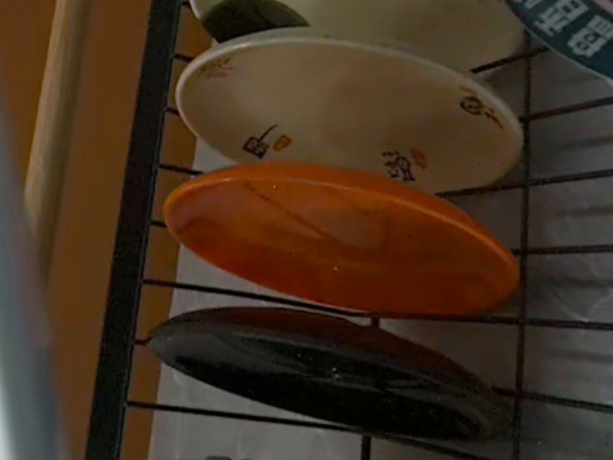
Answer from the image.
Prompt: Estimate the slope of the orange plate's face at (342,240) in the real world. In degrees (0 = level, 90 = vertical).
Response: 76 degrees

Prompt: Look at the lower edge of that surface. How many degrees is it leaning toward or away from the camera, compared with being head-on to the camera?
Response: Away by 64 degrees

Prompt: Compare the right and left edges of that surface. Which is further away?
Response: Left

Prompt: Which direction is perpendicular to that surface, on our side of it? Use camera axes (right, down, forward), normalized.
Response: (-0.18, 0.88, -0.44)

